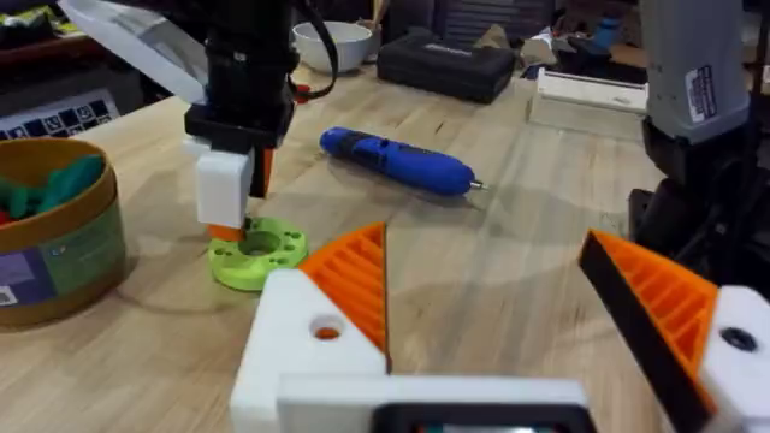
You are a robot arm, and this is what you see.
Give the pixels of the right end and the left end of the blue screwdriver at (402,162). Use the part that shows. (484,188) and (321,136)
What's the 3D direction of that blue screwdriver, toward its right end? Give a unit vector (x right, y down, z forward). [0.85, 0.33, -0.41]
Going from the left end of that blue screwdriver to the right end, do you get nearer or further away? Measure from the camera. Nearer.
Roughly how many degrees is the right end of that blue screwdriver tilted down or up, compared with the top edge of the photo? 18 degrees down.
